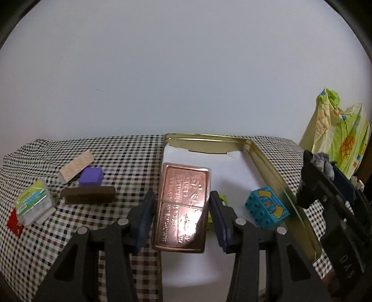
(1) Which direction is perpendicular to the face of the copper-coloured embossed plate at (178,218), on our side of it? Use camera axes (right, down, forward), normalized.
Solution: [0.12, -0.48, -0.87]
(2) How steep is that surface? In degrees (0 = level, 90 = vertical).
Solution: 29°
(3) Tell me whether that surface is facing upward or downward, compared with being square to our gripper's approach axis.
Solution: up
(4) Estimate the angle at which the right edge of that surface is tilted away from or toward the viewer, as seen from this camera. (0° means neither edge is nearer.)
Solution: away by 4°
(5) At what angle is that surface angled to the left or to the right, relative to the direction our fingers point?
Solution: right by 7°
